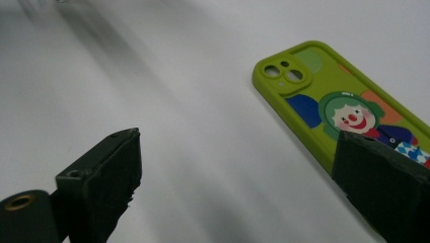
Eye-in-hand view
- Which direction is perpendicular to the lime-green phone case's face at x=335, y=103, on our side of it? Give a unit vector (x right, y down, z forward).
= [-0.04, -0.51, -0.86]
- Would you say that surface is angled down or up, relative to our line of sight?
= up
